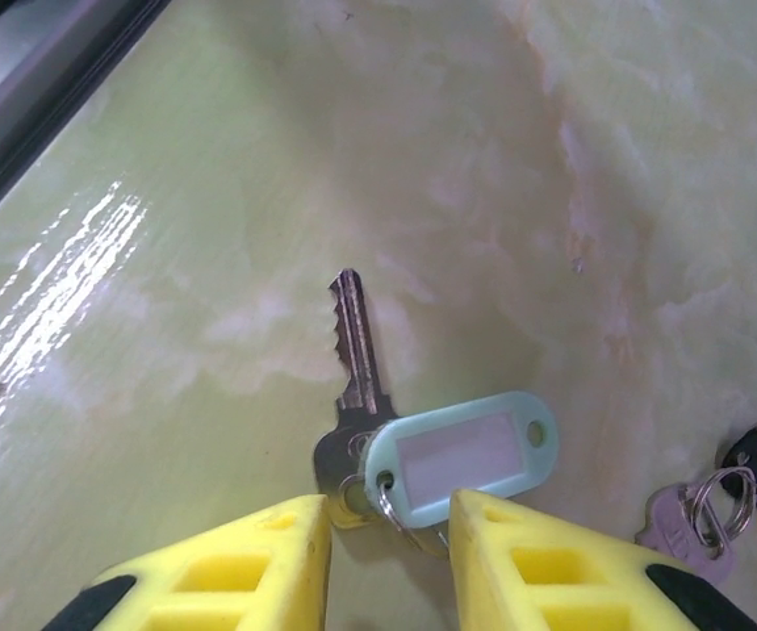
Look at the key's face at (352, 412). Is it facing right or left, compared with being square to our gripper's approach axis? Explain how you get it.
Normal (right, down, forward): [0.34, -0.23, -0.91]
Fingers: [0.01, -0.42, 0.91]
Result: Right

